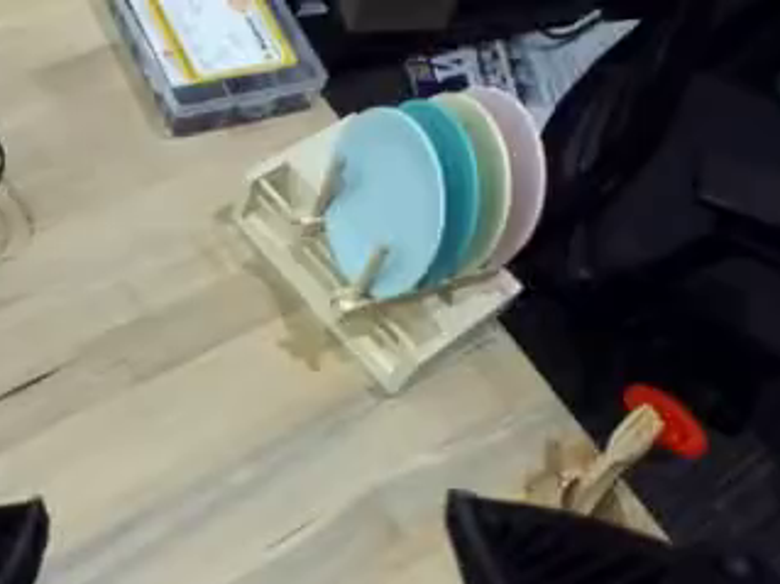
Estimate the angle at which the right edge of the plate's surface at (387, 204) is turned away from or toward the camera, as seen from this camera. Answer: 50° toward
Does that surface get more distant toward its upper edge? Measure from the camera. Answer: no
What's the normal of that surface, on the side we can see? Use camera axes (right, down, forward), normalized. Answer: [-0.77, 0.15, -0.63]
